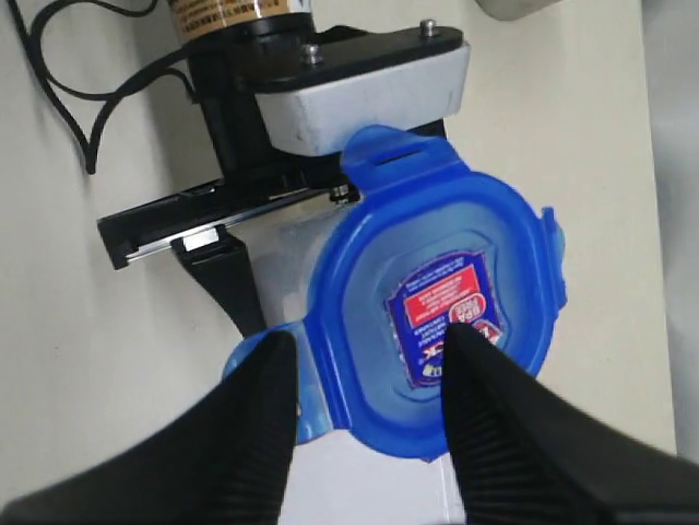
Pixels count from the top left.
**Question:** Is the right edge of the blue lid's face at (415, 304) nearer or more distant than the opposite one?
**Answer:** more distant

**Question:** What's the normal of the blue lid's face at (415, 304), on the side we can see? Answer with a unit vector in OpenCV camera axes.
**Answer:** x=0.46, y=0.04, z=-0.89

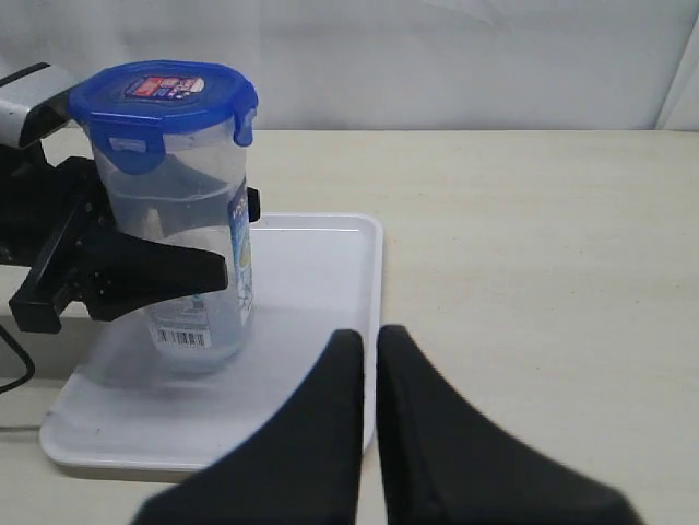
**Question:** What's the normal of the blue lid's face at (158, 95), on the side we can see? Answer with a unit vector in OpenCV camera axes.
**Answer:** x=-0.01, y=-0.78, z=-0.63

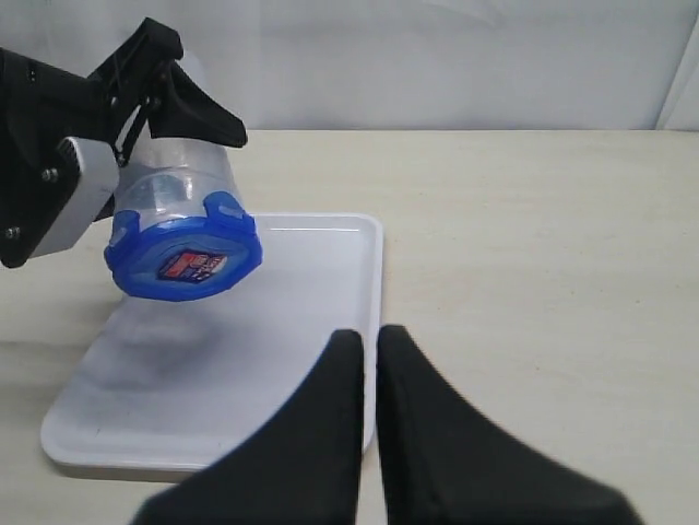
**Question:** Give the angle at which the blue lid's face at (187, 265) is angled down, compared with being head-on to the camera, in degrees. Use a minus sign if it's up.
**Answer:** 53

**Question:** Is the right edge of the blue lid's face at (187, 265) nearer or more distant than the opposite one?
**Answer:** more distant

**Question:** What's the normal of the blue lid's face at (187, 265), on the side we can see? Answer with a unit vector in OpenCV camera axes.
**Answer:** x=0.38, y=0.77, z=-0.51

